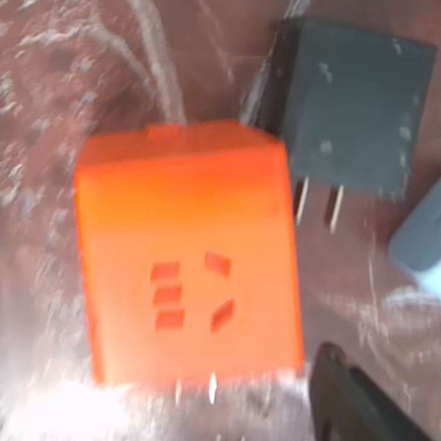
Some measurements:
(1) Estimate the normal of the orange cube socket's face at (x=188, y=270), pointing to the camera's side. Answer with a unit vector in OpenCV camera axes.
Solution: [0.20, 0.29, -0.94]
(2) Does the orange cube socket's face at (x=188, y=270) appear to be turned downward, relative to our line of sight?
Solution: yes
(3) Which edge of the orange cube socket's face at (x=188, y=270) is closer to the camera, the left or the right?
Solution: left
